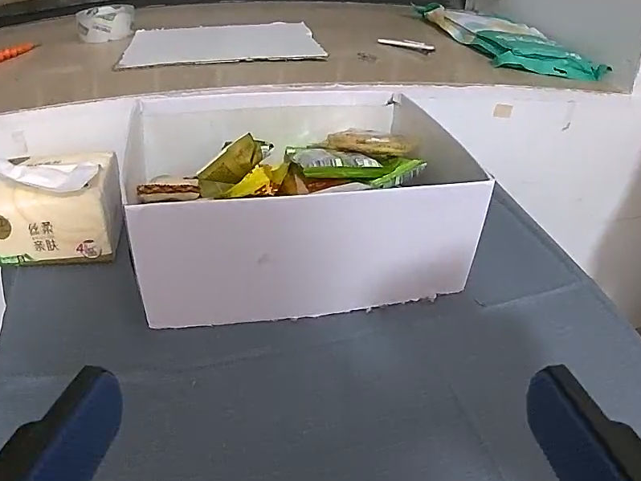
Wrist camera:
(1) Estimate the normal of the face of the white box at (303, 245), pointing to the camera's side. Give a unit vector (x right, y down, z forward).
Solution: [0.26, 0.59, -0.77]
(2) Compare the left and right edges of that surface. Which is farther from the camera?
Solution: right
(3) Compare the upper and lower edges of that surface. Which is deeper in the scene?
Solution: lower
